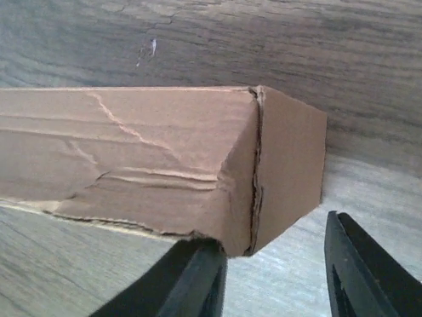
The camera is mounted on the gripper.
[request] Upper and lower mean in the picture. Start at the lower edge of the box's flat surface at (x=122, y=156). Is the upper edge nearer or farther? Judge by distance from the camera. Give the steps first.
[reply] Normal (right, down, forward): x=-0.30, y=-0.65, z=-0.70
Result: farther
